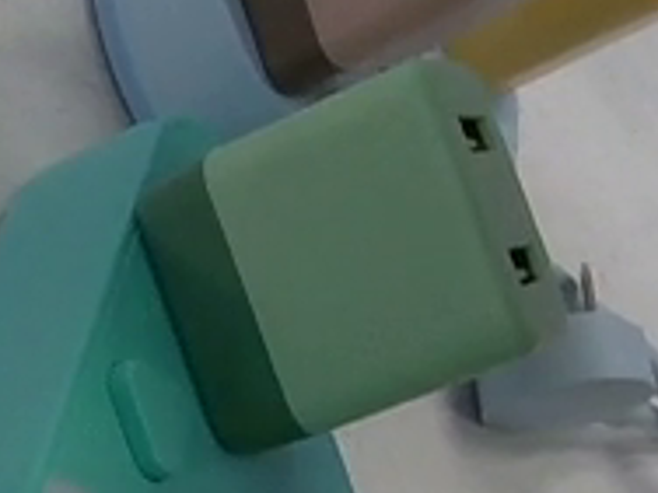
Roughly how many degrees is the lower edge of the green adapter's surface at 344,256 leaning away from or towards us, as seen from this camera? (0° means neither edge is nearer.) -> 4 degrees away
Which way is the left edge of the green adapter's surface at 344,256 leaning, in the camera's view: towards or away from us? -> away
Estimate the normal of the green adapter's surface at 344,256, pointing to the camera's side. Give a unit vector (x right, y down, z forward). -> x=-0.19, y=0.06, z=-0.98
